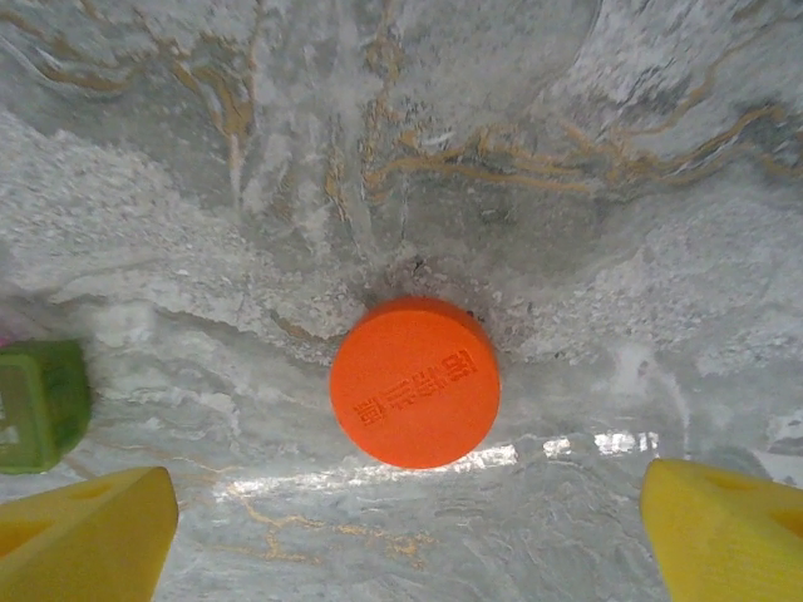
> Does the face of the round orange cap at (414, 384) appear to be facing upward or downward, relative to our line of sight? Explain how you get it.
Normal (right, down, forward): [-0.10, 0.21, -0.97]
Result: Down.
